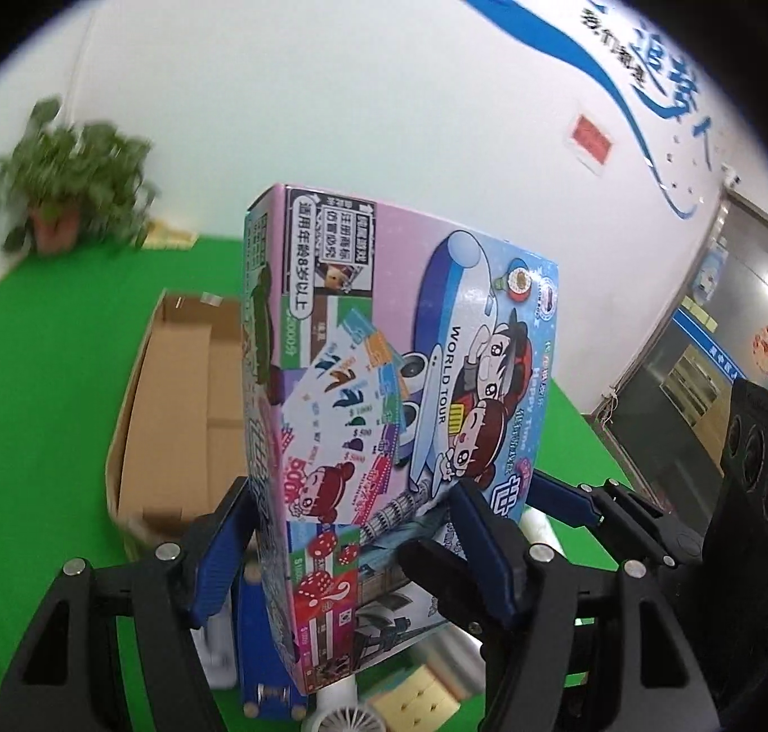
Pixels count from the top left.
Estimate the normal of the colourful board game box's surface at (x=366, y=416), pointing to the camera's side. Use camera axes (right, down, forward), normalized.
[0.55, 0.14, -0.82]
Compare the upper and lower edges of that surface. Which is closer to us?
Upper.
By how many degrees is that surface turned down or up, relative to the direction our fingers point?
3 deg up.
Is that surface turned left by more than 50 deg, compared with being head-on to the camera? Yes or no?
No.
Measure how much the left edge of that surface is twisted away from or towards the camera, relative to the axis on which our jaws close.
28 deg towards.
